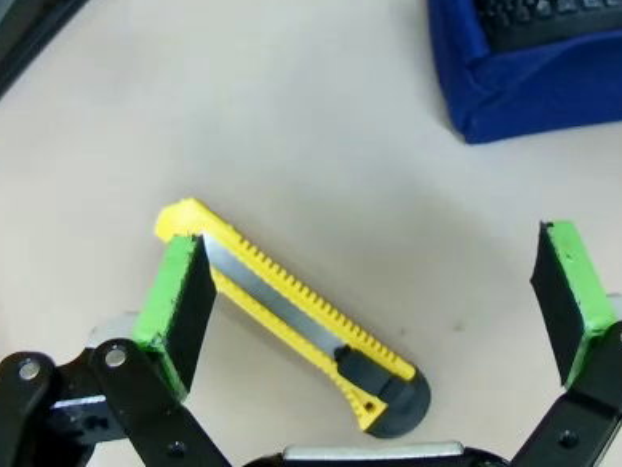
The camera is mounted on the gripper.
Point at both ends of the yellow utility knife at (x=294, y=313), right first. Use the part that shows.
(x=422, y=418) and (x=173, y=200)
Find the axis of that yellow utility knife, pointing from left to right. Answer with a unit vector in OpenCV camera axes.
(0.73, 0.68, 0.12)
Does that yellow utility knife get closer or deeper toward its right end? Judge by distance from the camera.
deeper
